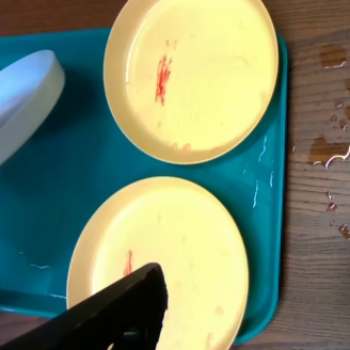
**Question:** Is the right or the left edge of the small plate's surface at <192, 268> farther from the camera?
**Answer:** left

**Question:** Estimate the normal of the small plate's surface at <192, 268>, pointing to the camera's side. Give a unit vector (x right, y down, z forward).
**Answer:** [-0.56, -0.09, -0.82]

